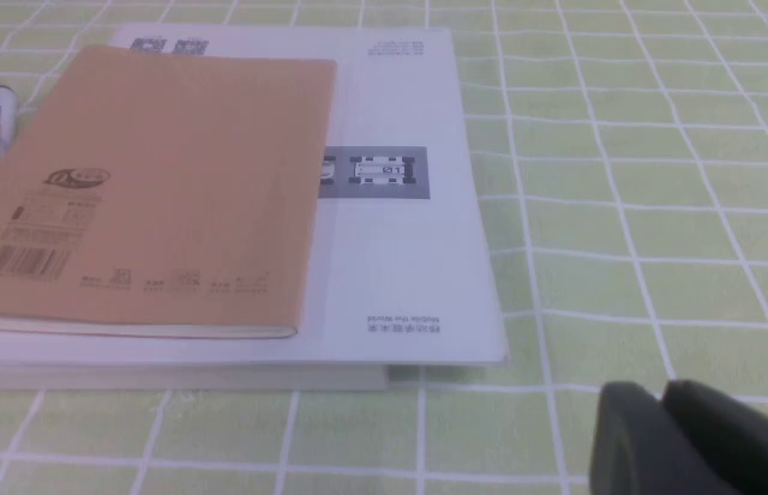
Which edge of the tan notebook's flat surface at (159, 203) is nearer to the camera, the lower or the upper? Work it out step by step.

Normal (right, down, forward): [0.05, -0.76, -0.65]
Result: Lower

